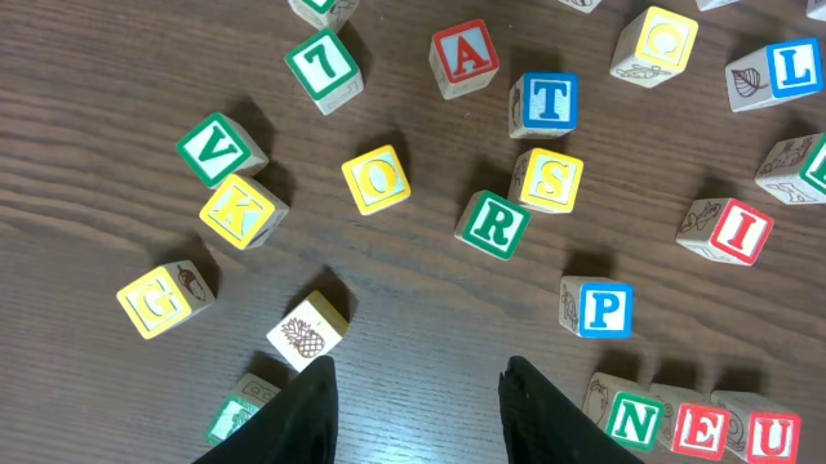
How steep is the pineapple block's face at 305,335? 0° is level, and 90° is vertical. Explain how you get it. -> Normal (right, down, forward): x=0.03, y=0.04, z=-1.00
Up: x=0.03, y=0.03, z=-1.00
Result: 1 degree
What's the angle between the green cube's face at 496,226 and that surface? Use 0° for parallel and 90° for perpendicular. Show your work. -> Normal (right, down, forward): x=0.03, y=0.03, z=-1.00
Other normal: x=0.03, y=0.04, z=-1.00
Result: 1 degree
